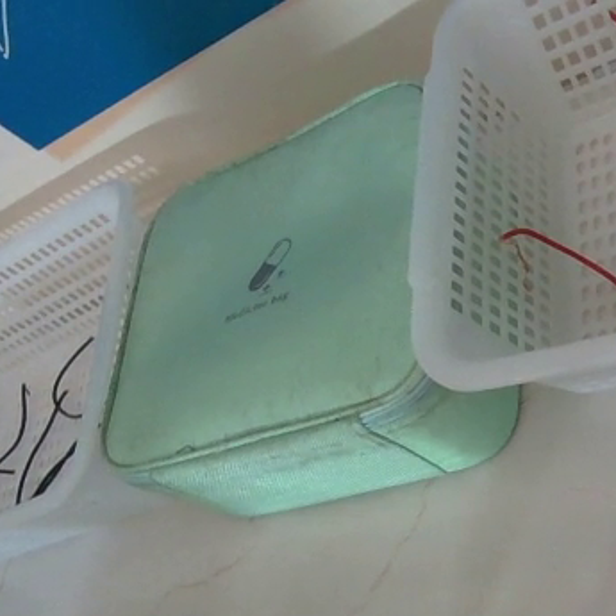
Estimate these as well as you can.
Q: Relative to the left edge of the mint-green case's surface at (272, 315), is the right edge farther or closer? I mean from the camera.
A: Closer
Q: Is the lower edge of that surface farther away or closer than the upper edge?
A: Closer
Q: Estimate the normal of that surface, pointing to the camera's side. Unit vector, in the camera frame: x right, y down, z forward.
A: x=-0.65, y=-0.47, z=-0.59
